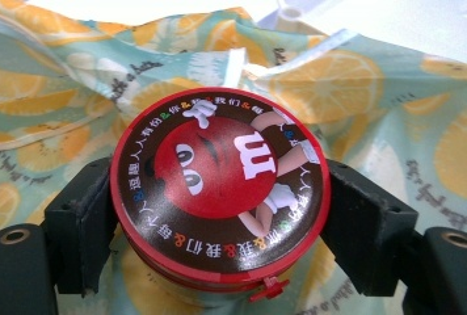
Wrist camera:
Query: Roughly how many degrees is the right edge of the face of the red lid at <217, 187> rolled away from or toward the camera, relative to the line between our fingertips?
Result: toward by 1°
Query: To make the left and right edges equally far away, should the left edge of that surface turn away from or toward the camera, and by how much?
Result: turn it away from the camera by 5°
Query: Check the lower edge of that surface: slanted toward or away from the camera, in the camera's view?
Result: toward
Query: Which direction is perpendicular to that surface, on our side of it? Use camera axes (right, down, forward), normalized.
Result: [0.12, -0.51, -0.85]
